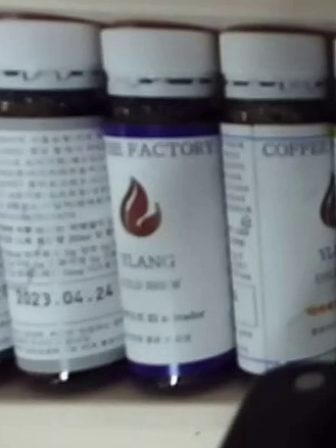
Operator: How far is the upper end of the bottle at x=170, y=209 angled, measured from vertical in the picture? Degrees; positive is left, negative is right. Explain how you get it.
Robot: Ends: upper x=156, y=26; lower x=183, y=389
Result: 4
